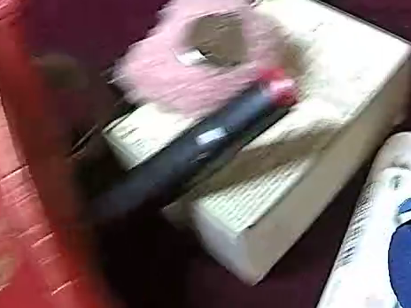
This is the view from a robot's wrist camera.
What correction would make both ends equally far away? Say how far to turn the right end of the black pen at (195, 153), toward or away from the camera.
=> turn it 19° away from the camera
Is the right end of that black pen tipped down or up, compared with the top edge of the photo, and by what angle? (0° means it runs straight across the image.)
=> 36° up
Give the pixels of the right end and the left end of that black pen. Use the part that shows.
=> (294, 80) and (93, 224)
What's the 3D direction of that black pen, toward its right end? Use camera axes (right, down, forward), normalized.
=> [0.78, -0.56, -0.29]
